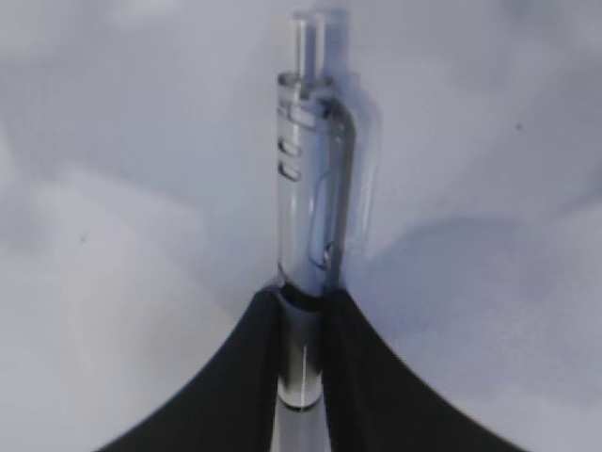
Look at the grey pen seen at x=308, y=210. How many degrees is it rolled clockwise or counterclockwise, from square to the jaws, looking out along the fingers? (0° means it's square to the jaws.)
Clockwise by 1°

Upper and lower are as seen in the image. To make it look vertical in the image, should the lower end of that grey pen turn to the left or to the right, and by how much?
Turn it to the right by 2°

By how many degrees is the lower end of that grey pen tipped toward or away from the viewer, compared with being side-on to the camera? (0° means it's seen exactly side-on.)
Away from the viewer by 26°

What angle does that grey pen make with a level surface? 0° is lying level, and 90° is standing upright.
6°

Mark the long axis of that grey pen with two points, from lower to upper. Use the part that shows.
x=301, y=409 and x=316, y=13

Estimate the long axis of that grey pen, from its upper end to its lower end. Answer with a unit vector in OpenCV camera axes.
(-0.03, 0.91, 0.41)

